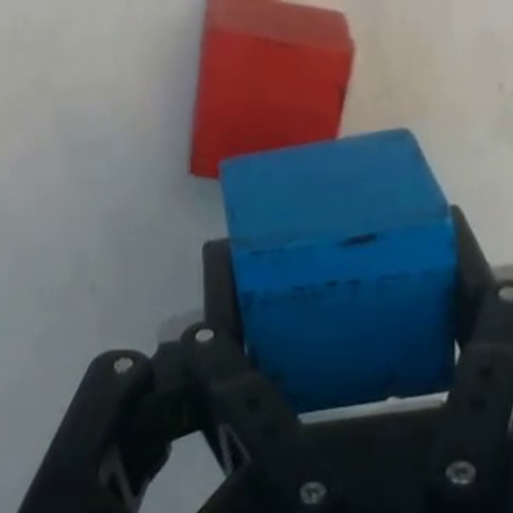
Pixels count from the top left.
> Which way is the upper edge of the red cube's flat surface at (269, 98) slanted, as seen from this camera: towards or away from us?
towards us
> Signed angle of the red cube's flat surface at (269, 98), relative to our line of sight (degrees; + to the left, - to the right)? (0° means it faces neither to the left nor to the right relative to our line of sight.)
-2
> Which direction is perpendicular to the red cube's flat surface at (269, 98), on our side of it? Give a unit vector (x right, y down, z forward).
x=0.01, y=0.44, z=-0.90
